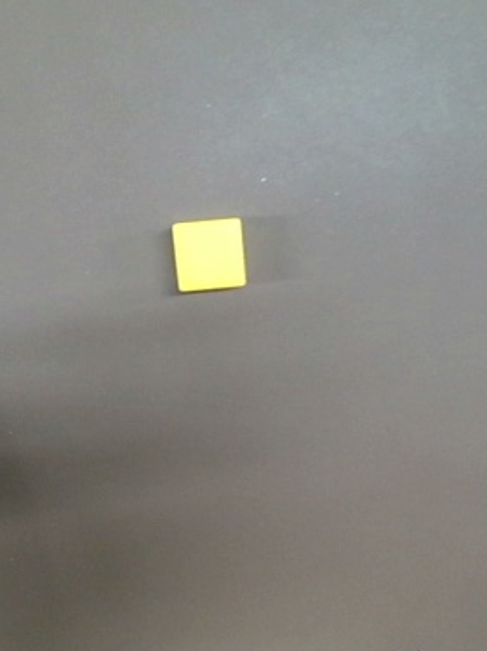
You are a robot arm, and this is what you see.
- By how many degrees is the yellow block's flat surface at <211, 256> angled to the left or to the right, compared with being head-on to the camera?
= 4 degrees left
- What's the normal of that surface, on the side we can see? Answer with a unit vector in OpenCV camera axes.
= (-0.02, 0.17, -0.99)
